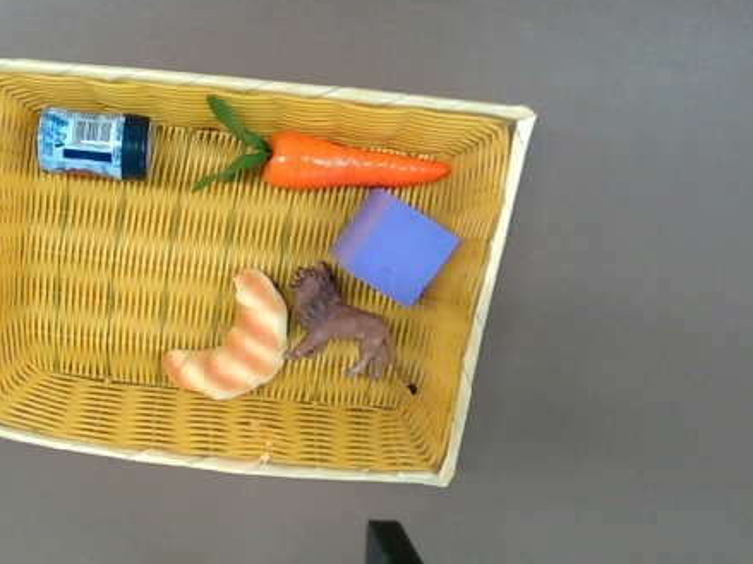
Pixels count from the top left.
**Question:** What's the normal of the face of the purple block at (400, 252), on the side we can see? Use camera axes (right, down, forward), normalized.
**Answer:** (0.19, 0.11, -0.98)

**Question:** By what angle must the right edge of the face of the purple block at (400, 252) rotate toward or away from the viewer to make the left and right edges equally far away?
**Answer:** Turn it 13° toward the viewer

